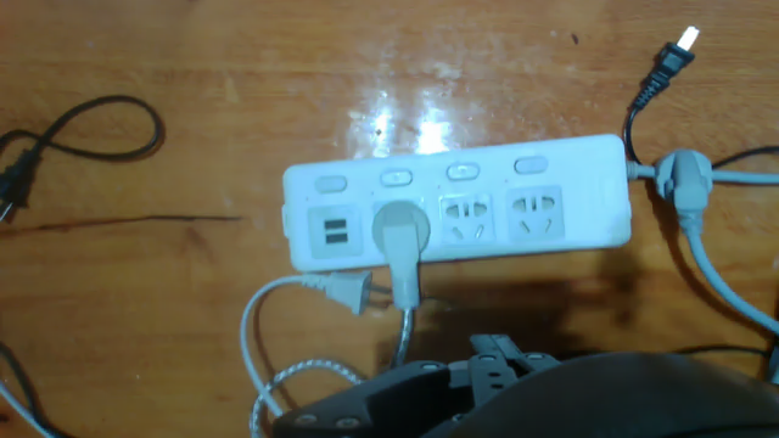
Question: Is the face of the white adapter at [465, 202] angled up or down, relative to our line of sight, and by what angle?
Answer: down by 2°

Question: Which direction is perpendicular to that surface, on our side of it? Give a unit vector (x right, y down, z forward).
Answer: [-0.07, 0.07, -1.00]

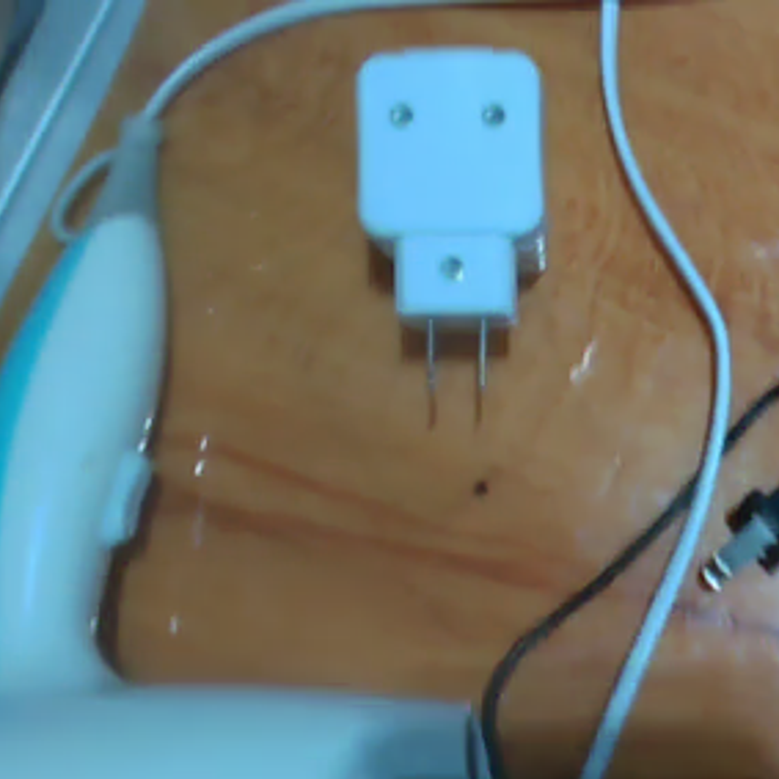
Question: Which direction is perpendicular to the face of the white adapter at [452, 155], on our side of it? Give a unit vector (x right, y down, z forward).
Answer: [-0.20, -0.18, -0.96]

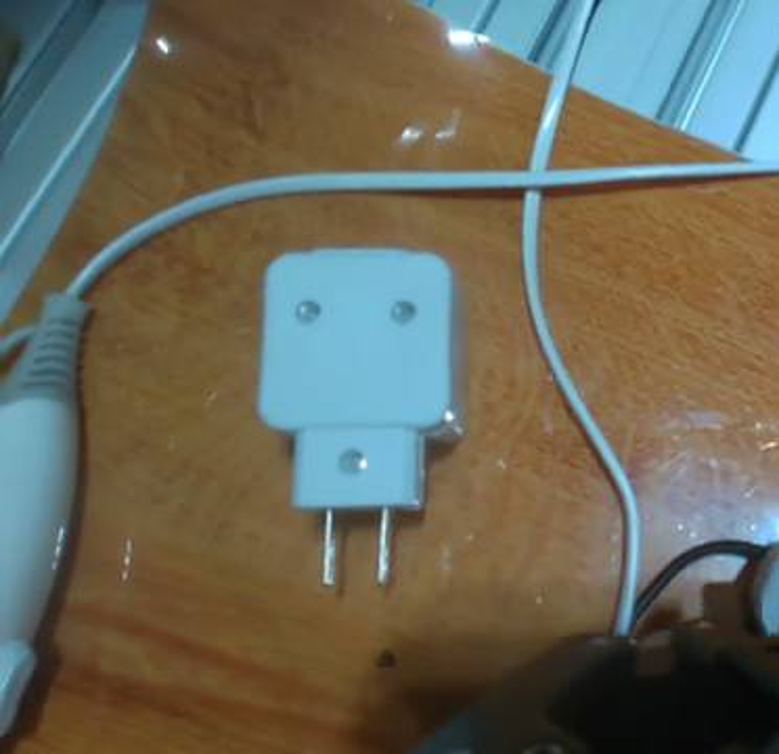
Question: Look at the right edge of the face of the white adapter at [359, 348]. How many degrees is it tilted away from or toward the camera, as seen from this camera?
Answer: toward by 14°

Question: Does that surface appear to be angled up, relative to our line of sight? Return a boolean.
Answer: true

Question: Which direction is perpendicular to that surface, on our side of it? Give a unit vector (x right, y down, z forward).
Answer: [-0.21, -0.22, -0.95]

